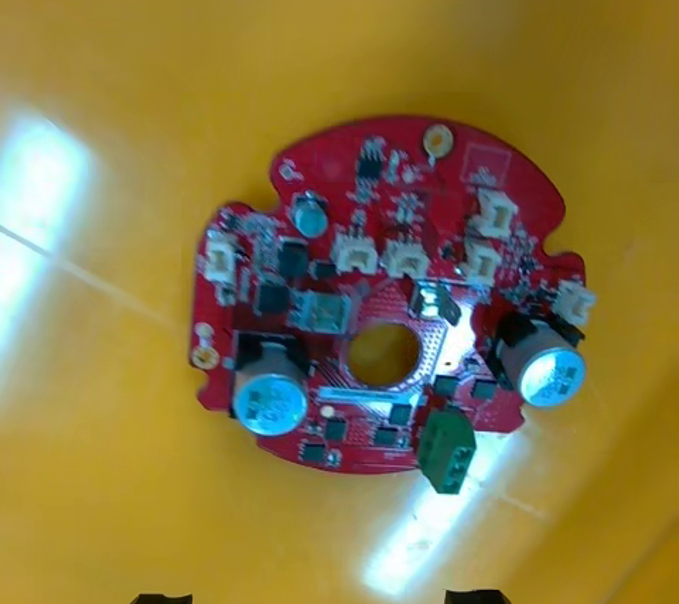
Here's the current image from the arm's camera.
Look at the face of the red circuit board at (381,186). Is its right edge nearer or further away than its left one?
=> further away
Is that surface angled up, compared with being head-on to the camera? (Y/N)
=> N
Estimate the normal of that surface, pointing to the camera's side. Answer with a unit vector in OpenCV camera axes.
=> x=0.14, y=0.38, z=-0.91
